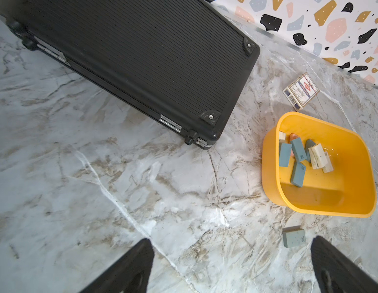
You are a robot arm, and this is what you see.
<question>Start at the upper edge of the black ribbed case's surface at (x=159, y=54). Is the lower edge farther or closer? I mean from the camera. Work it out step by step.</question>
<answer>Normal (right, down, forward): (0.11, -0.26, -0.96)
Result: Closer.</answer>
